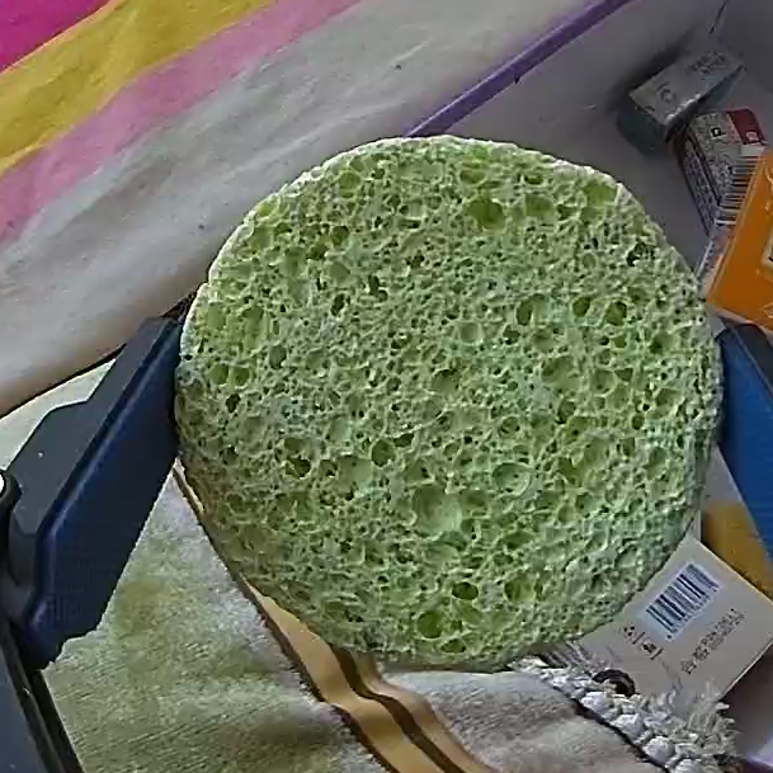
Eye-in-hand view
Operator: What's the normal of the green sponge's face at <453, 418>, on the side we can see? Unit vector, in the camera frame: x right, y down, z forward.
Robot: x=-0.09, y=-0.04, z=-1.00
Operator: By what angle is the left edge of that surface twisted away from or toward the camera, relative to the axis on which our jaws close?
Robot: Away by 2 degrees.
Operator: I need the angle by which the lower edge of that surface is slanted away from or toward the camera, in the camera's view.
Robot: 0 degrees.
